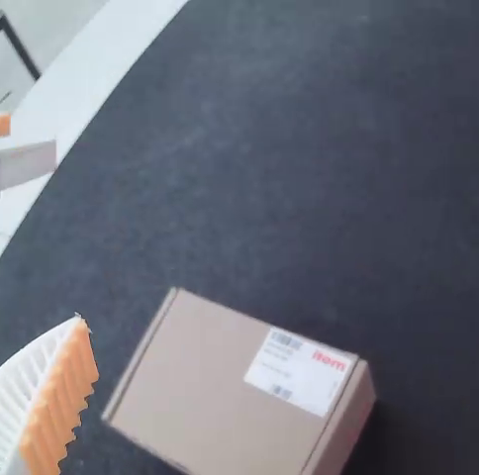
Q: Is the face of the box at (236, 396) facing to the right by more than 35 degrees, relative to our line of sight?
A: no
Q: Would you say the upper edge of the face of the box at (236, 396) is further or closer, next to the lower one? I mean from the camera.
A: further
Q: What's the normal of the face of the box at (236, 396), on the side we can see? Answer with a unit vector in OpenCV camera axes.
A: (-0.31, -0.53, -0.79)
